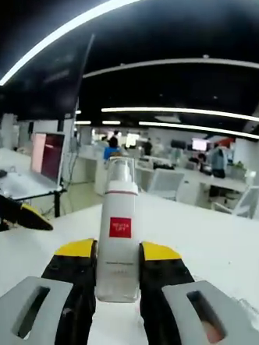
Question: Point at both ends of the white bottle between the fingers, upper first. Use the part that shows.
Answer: column 120, row 157 and column 118, row 302

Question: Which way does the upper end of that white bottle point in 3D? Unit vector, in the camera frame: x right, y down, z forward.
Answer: [-0.02, -0.78, 0.62]

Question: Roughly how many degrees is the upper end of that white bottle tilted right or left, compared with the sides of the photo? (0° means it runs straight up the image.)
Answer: right by 1 degree

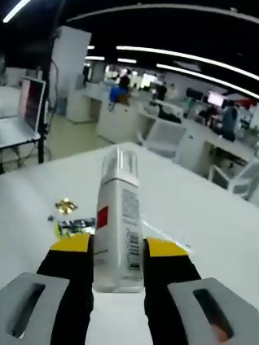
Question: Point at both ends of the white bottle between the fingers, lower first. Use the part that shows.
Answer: column 118, row 292 and column 120, row 147

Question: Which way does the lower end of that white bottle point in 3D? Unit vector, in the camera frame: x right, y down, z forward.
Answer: [0.03, 0.74, -0.67]

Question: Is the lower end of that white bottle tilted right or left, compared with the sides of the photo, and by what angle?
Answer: left by 1 degree

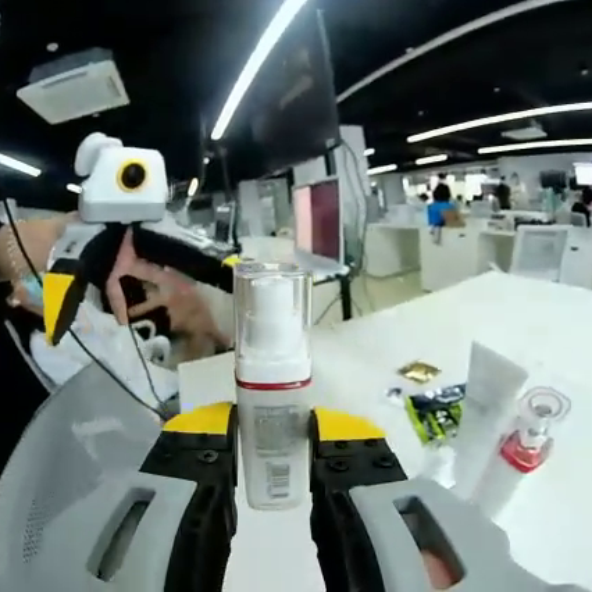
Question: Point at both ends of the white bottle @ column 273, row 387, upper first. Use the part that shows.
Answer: column 273, row 263 and column 275, row 509

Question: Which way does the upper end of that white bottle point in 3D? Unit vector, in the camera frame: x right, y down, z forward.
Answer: [0.01, -0.98, -0.19]

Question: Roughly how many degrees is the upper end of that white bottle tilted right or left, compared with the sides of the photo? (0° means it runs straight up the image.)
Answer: left by 1 degree

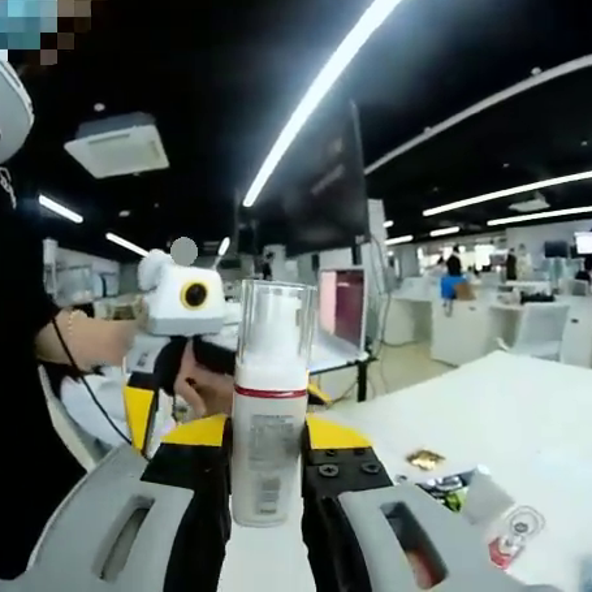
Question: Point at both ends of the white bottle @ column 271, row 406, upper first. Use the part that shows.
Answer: column 278, row 282 and column 262, row 527

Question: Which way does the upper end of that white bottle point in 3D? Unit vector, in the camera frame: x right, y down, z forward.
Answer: [0.05, -1.00, 0.07]

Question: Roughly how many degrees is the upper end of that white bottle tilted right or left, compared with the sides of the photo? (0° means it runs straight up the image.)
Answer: right by 4 degrees

